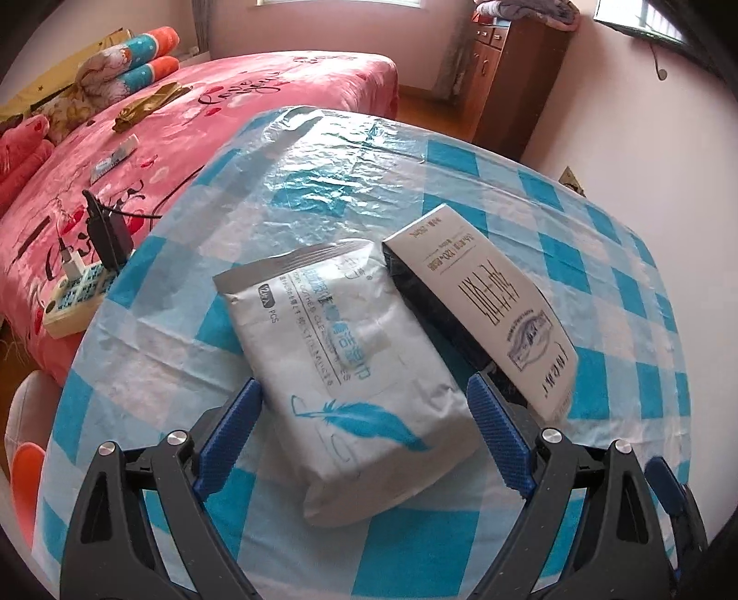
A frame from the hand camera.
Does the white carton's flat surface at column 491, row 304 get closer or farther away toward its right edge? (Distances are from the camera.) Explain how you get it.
Normal (right, down, forward): (0.08, -0.37, -0.92)
Result: Farther away.
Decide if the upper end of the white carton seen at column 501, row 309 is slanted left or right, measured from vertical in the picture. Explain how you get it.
Ends: upper column 412, row 211; lower column 578, row 416
Result: Left.
